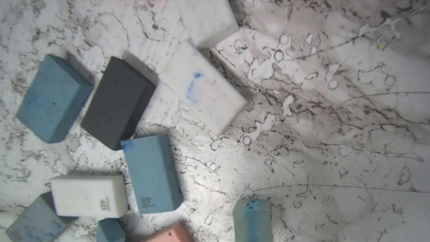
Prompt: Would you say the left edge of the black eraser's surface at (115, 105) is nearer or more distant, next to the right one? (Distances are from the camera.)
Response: More distant.

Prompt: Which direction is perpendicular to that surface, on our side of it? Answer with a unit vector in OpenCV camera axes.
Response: [-0.30, 0.04, -0.95]

